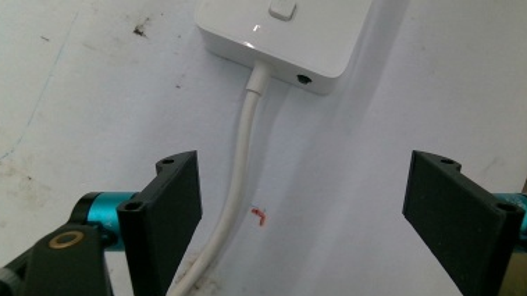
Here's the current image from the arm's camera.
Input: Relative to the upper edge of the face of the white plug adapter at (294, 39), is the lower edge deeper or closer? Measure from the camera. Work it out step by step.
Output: Normal (right, down, forward): [-0.02, -0.11, -0.99]
Result: Closer
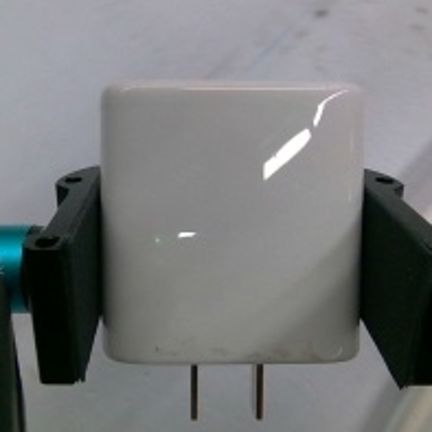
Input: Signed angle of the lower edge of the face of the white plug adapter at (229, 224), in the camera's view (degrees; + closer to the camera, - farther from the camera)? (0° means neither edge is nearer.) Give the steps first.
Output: Normal (right, down, forward): [0.10, 0.10, -0.99]
Result: -7
